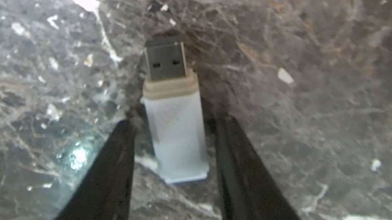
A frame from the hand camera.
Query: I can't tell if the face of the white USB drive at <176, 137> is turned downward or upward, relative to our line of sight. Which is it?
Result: downward
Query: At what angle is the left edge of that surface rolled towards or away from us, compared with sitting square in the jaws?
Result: towards us by 2 degrees
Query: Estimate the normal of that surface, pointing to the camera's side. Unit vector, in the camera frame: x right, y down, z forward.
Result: (0.10, 0.67, -0.74)
